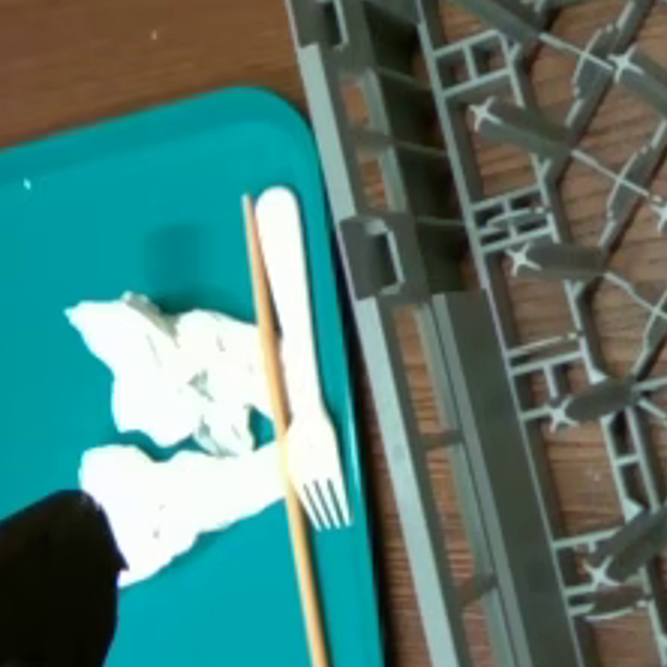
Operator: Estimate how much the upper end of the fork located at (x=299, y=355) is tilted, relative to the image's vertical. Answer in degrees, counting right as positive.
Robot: -8
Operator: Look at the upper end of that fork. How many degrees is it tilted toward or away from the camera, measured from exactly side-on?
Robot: 4 degrees away
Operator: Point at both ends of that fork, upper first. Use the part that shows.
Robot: (x=275, y=187) and (x=324, y=529)
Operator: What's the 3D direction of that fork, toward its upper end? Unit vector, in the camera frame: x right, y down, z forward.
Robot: x=-0.16, y=-0.98, z=0.09
